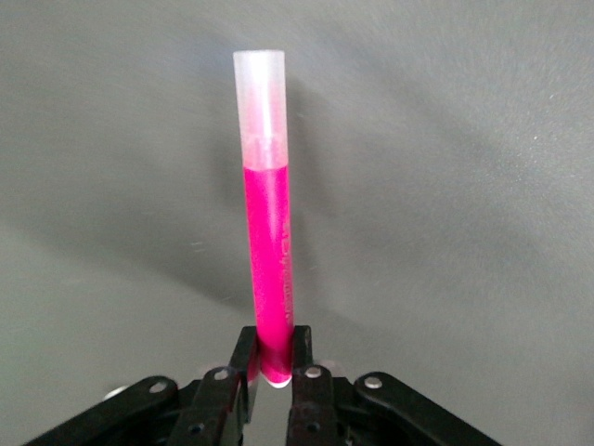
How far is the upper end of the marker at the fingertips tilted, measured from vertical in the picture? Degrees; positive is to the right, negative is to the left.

-3

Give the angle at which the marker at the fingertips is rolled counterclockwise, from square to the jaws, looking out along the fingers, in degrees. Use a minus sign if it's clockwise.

0

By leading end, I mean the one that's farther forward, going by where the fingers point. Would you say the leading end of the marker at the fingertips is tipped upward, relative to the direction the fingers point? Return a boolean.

False

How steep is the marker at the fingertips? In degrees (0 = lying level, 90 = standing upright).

3°.

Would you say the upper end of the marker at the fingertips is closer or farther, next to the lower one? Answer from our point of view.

Closer.

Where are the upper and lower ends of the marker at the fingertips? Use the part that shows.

x=259, y=50 and x=278, y=387

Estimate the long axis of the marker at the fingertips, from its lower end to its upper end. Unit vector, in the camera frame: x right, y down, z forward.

(-0.02, -0.93, -0.36)

